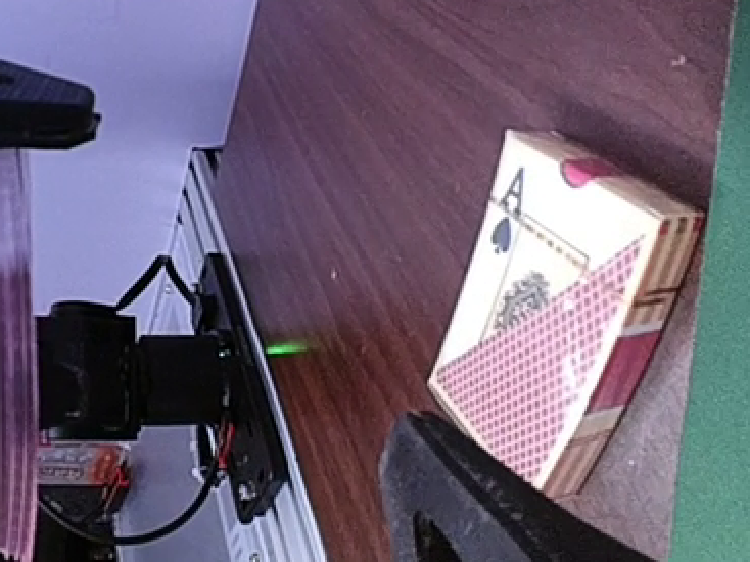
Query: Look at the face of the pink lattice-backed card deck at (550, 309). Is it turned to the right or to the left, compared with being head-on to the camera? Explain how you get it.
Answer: Normal (right, down, forward): x=-0.86, y=0.03, z=-0.51
Result: Left.
